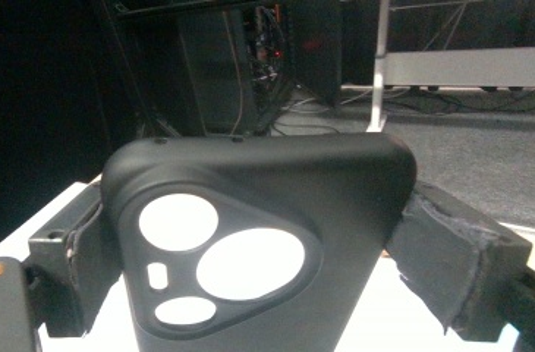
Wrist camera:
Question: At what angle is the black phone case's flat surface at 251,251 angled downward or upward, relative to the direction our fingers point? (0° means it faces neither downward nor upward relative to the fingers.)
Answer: Downward by 8°.

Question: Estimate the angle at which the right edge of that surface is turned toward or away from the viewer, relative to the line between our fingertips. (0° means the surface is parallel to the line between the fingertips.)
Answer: Away from the viewer by 7°.

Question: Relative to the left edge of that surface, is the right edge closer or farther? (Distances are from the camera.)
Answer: Farther.

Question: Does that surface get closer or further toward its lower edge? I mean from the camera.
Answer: Further.

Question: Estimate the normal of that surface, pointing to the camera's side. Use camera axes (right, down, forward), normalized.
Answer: x=0.25, y=0.43, z=-0.87

